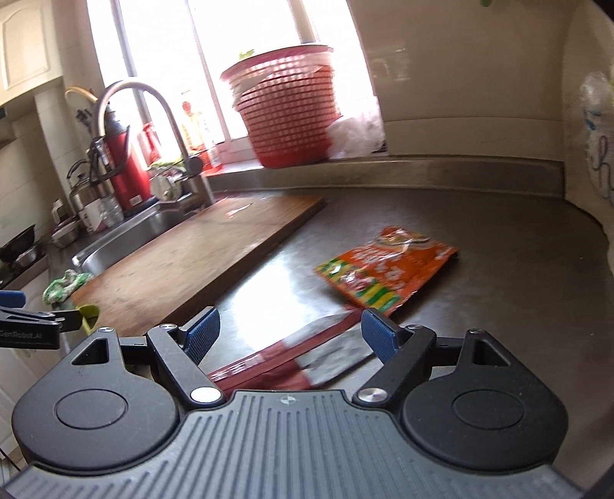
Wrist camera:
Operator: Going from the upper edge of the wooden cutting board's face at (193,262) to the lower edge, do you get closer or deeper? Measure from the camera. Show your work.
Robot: Normal (right, down, forward): x=-0.21, y=-0.86, z=-0.46
Result: Closer
